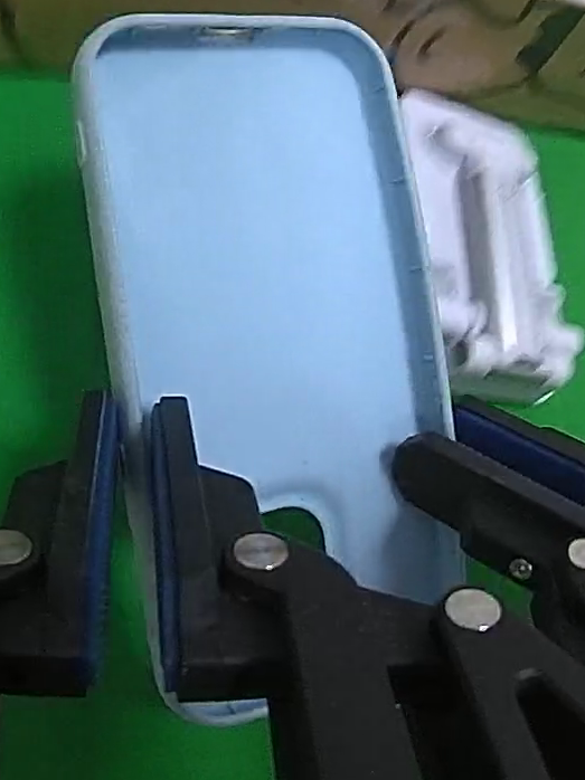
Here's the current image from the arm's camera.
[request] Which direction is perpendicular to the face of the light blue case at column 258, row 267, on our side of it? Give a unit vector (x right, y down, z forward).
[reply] [0.43, 0.06, -0.90]
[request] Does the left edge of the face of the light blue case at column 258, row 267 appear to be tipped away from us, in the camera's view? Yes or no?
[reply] no
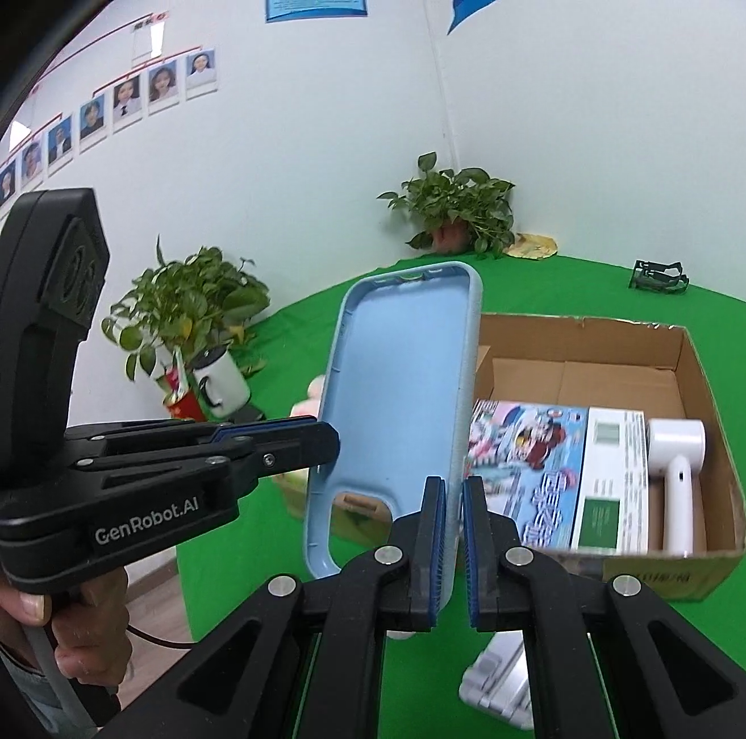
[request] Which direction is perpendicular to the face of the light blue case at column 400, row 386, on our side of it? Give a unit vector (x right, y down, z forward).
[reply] [-0.54, -0.36, -0.76]
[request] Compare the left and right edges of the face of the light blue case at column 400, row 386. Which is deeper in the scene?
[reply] left
